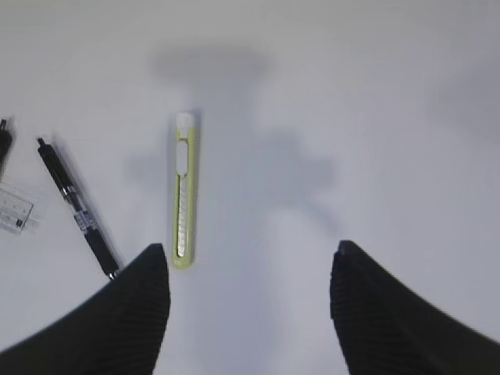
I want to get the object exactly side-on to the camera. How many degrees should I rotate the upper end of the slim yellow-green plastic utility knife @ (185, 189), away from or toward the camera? Turn it 1° away from the camera
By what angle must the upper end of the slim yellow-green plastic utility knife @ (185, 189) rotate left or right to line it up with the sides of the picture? Turn it 1° left
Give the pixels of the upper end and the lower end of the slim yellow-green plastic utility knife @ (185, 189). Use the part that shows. (186, 112) and (183, 268)
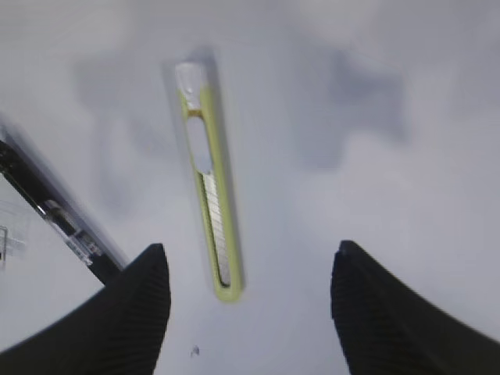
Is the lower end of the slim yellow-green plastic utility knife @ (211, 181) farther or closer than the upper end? Farther
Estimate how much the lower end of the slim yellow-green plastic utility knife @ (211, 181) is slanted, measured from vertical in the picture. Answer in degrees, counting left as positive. -10
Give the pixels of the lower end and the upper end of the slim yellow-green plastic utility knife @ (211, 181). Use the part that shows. (232, 301) and (189, 61)
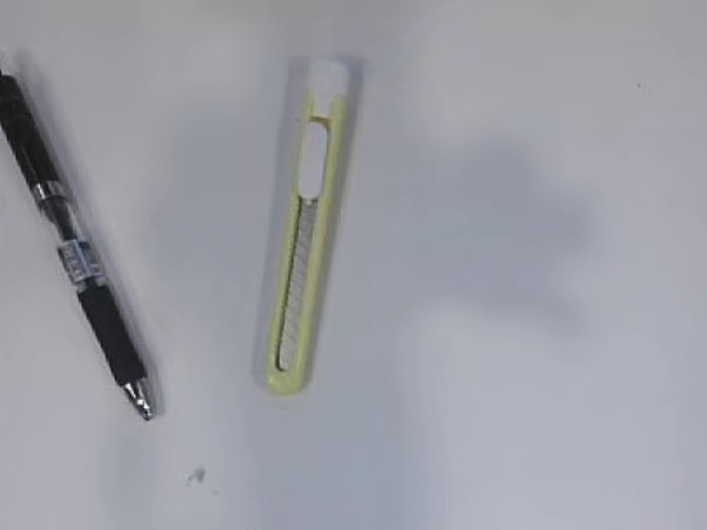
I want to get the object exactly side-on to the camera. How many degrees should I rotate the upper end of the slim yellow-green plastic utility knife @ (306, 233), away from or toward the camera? Turn it 2° toward the camera
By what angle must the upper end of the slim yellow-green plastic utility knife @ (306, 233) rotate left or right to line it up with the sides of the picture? Turn it 7° left
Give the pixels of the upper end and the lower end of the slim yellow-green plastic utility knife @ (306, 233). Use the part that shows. (327, 59) and (286, 395)
